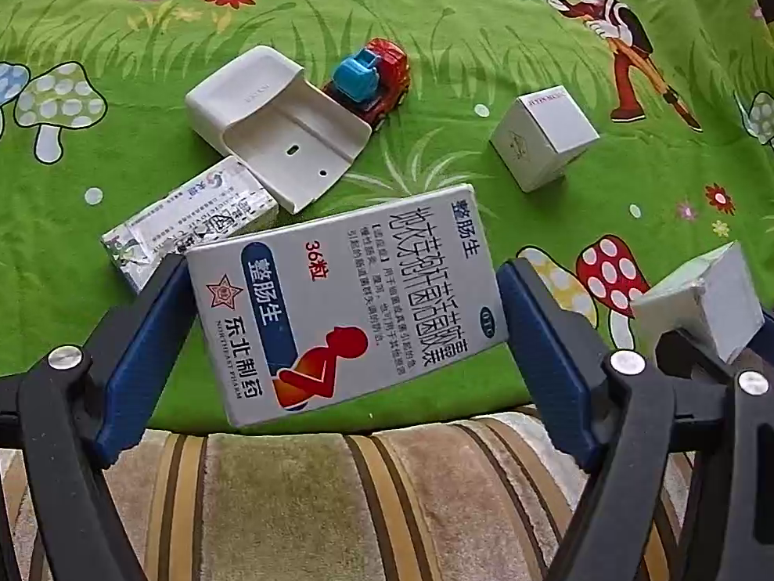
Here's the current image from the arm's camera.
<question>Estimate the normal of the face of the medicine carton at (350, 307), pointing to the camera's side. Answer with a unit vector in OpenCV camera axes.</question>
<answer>(0.30, 0.01, -0.96)</answer>
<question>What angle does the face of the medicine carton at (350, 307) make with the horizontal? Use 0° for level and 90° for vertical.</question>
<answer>19°</answer>
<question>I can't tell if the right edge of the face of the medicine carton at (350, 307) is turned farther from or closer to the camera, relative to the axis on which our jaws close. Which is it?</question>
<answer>Farther</answer>
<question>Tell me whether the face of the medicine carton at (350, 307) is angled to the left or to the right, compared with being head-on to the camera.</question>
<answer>Right</answer>
